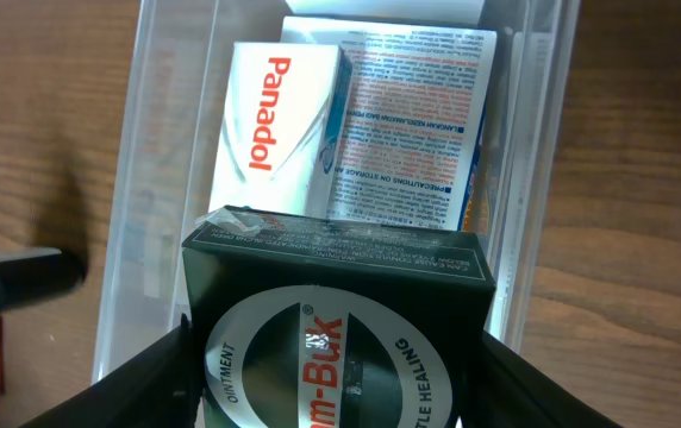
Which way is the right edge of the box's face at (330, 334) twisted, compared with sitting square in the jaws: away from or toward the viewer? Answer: toward the viewer
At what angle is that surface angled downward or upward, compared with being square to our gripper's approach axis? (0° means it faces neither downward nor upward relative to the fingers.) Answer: upward by 7 degrees
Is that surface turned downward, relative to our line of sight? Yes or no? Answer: yes
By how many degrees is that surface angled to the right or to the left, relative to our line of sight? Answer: to the left by 11 degrees
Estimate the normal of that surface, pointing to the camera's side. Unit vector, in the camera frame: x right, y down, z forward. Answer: (-0.14, 0.29, -0.95)
